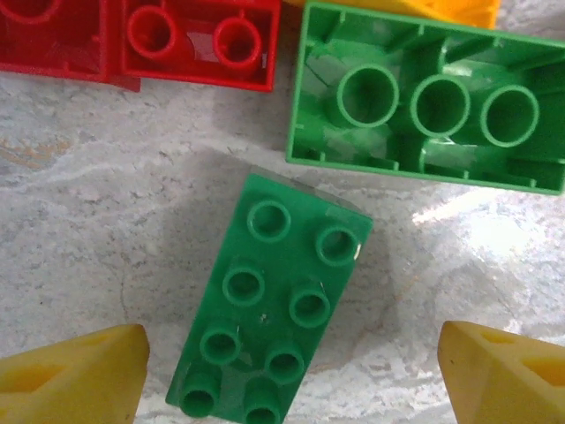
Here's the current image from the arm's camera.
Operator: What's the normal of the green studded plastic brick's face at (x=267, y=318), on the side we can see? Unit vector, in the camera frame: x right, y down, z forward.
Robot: (0.04, 0.23, -0.97)
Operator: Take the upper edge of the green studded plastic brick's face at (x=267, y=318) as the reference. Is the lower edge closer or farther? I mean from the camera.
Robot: farther
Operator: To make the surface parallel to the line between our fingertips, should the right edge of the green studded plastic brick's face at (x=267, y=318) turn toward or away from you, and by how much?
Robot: turn it toward me by 4°
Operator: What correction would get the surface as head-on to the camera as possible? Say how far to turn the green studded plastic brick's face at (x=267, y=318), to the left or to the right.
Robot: 0°
